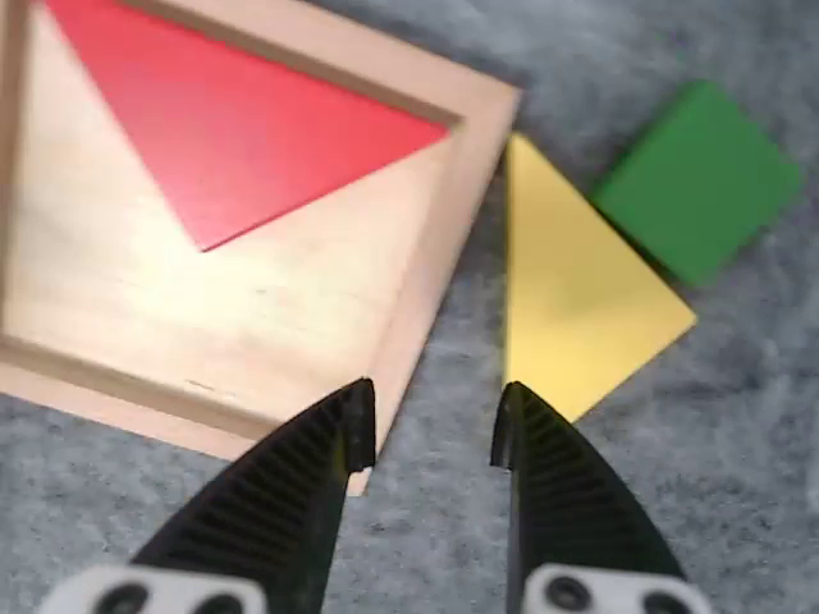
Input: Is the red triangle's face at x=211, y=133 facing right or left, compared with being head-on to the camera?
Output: left
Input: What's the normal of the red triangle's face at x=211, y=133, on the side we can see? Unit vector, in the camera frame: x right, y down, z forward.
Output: (-0.07, 0.34, -0.94)
